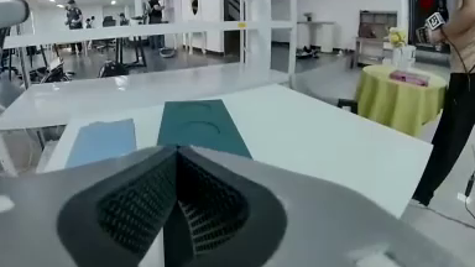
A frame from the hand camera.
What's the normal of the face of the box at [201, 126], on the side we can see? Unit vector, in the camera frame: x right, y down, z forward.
x=0.11, y=-0.84, z=-0.54
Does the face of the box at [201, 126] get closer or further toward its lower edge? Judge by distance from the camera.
Closer
